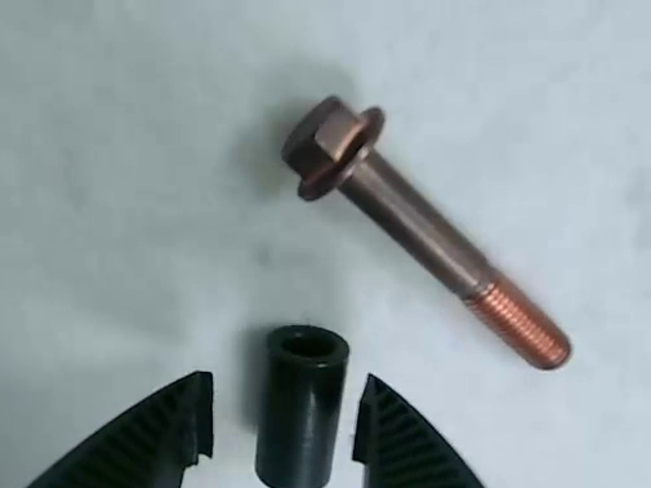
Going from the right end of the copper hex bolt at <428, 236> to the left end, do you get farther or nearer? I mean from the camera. nearer
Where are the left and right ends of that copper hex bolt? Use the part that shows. <303, 116> and <563, 364>
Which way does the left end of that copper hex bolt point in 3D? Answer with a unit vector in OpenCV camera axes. (-0.70, -0.62, -0.35)
